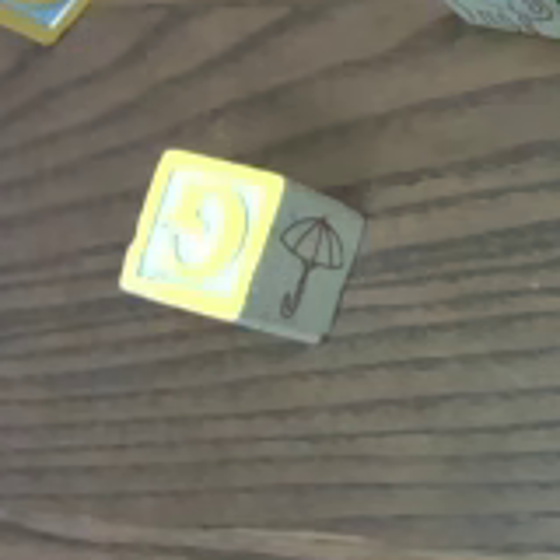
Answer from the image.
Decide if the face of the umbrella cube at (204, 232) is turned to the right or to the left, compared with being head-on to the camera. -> left
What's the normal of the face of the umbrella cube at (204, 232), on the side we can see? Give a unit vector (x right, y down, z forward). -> x=-0.56, y=-0.20, z=-0.80
